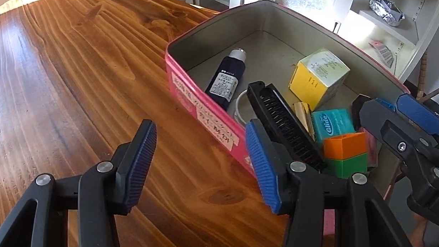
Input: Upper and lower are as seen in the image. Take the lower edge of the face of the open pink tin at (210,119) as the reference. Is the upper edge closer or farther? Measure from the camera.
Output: closer
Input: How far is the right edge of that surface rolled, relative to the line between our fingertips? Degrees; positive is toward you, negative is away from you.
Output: 51
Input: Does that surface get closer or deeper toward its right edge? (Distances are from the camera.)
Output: closer
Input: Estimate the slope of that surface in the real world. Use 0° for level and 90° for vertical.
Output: 88°
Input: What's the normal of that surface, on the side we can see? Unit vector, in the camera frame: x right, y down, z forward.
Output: x=-0.74, y=0.58, z=-0.35
